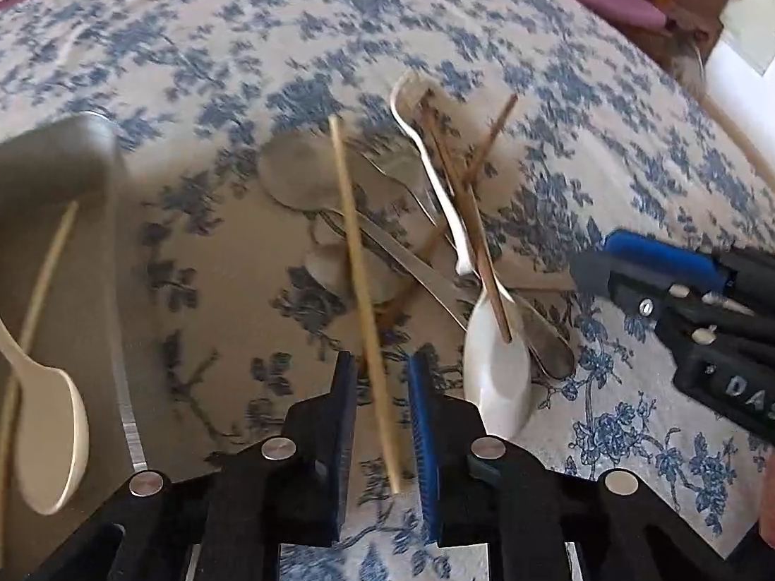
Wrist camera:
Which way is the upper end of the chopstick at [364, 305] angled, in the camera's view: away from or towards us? Away from us.
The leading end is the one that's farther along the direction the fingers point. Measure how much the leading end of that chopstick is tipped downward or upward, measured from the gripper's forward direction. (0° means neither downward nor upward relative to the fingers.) Upward by 45°.
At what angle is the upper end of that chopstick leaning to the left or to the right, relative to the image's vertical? To the left by 10°.
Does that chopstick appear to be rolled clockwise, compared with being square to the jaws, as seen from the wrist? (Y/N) N
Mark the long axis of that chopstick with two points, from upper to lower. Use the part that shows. [334, 114] and [398, 494]
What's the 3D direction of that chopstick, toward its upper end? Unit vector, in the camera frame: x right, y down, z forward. [-0.17, -0.89, 0.42]
